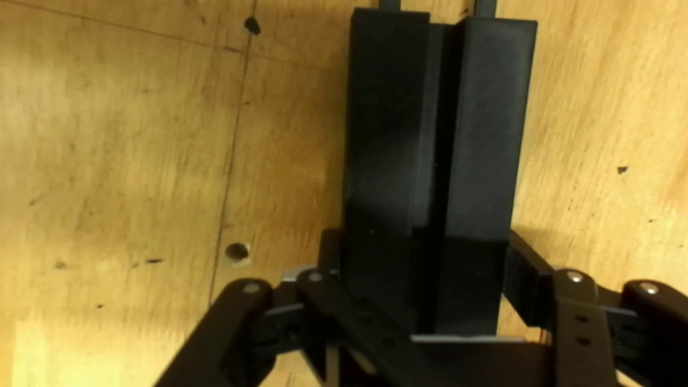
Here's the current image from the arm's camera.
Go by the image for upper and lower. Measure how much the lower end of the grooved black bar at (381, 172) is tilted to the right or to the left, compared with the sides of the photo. Left by 2 deg.
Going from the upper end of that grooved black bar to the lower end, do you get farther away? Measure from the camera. Yes.
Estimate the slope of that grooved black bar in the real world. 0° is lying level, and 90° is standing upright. 1 deg.
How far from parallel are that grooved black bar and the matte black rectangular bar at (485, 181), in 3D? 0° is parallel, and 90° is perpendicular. 2 deg.
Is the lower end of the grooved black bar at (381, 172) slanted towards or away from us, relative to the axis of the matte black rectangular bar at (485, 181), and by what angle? 0 deg.
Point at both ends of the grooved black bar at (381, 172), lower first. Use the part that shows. (375, 328) and (387, 8)
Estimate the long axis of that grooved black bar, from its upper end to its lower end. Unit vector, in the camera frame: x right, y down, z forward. (-0.02, 0.98, 0.20)
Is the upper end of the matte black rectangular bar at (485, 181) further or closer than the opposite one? Closer.
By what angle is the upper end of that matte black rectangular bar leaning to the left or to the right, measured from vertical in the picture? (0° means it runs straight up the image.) Right by 7 deg.
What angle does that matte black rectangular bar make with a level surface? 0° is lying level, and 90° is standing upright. 2 deg.
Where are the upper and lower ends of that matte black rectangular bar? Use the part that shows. (506, 15) and (465, 338)
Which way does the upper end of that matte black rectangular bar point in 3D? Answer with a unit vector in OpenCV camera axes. (0.05, -0.98, -0.21)
